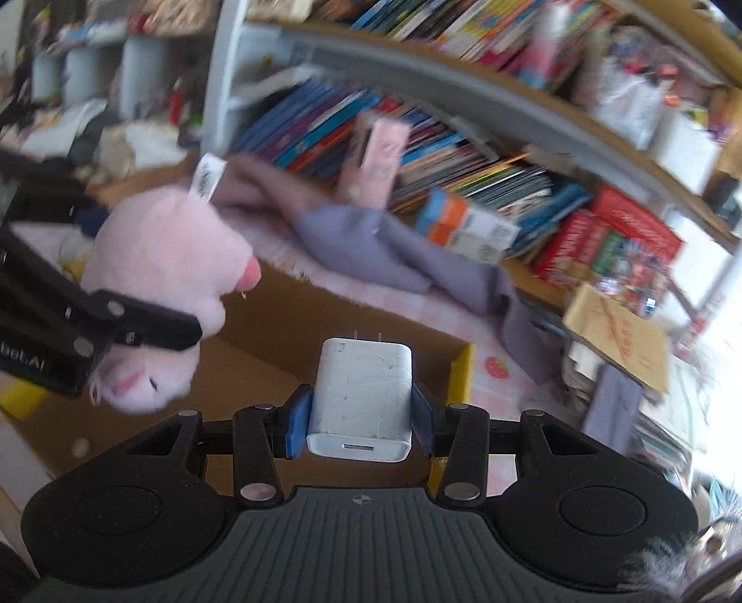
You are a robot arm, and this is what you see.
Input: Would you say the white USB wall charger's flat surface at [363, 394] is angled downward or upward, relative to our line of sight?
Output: Up
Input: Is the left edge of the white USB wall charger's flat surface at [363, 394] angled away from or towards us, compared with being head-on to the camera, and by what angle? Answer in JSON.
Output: {"direction": "towards", "degrees": 5}
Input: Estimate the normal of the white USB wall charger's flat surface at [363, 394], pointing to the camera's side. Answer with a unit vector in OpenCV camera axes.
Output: x=0.09, y=-0.71, z=-0.70
